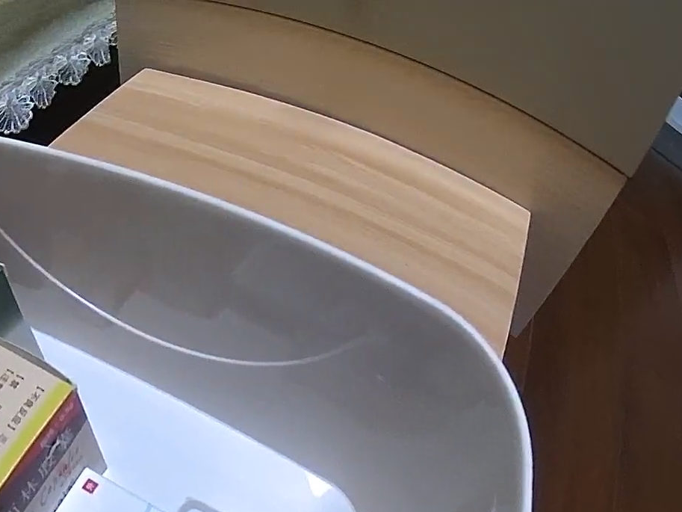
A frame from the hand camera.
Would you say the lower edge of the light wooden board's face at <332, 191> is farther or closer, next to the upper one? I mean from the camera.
closer
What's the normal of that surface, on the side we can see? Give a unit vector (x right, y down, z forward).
[0.22, -0.68, -0.70]
